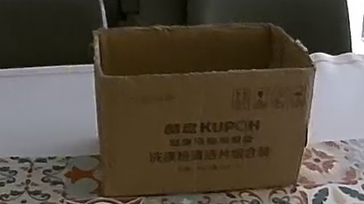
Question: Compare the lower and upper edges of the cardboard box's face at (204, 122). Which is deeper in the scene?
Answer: lower

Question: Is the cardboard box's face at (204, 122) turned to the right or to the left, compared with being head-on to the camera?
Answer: right

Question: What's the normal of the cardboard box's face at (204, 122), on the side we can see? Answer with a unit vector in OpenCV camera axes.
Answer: x=0.16, y=0.46, z=-0.87

